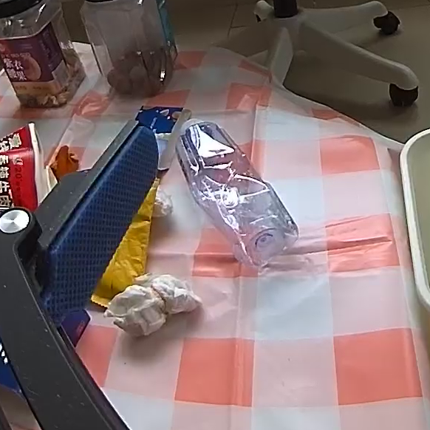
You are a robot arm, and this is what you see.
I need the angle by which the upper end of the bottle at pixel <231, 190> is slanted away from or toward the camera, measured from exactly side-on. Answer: away by 44°
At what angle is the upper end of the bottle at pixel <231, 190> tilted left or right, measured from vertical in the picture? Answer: left by 36°
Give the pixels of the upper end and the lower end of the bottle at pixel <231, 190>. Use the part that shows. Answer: <186, 123> and <280, 254>
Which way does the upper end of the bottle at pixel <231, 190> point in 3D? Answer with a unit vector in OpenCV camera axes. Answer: [-0.40, -0.64, 0.65]
